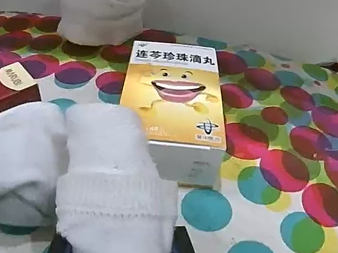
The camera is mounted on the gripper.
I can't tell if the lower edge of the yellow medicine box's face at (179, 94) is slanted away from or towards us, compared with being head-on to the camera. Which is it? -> towards
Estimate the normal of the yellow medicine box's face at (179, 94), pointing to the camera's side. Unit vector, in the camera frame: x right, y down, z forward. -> [0.09, -0.71, -0.70]
